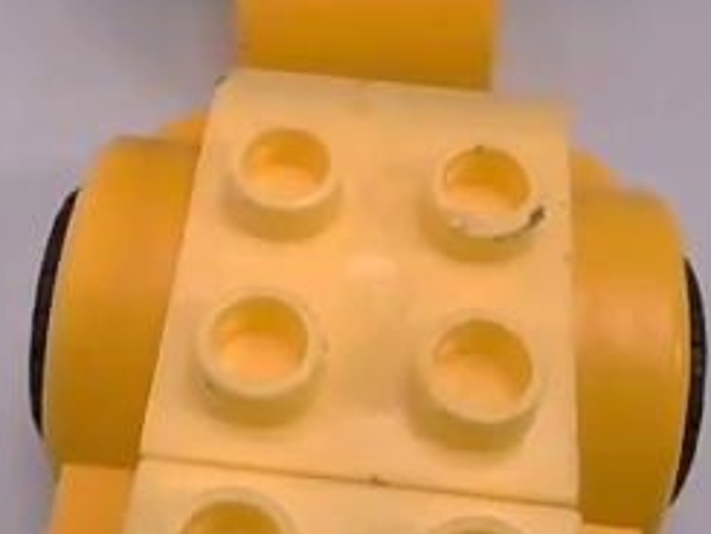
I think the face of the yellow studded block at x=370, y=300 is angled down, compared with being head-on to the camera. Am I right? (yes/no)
No.
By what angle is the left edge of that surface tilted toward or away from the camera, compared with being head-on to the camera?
Toward by 4°.
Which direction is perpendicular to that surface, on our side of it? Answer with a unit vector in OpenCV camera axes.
x=0.05, y=-0.51, z=-0.86
